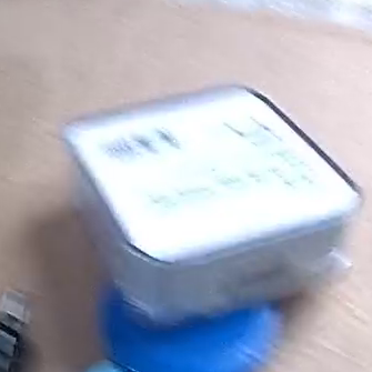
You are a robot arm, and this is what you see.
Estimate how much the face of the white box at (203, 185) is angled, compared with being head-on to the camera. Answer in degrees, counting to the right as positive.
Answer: 3
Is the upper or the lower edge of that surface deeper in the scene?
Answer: The upper edge
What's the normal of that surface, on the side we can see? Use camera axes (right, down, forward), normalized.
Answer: [0.02, -0.79, -0.62]
